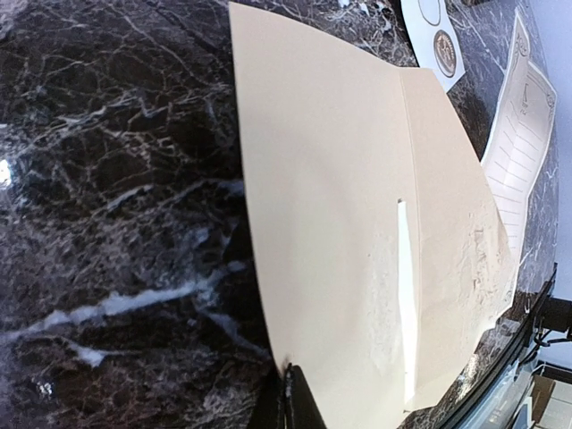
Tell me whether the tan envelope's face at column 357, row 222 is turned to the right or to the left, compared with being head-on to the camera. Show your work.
Normal (right, down, forward): [0.56, 0.04, -0.83]
Result: right

